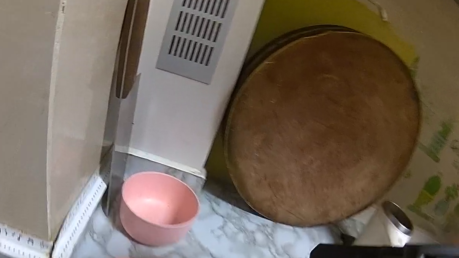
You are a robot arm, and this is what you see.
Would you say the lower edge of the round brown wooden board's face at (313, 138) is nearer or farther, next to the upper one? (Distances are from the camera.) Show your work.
Normal (right, down, forward): [0.12, 0.47, -0.87]
Result: Farther.

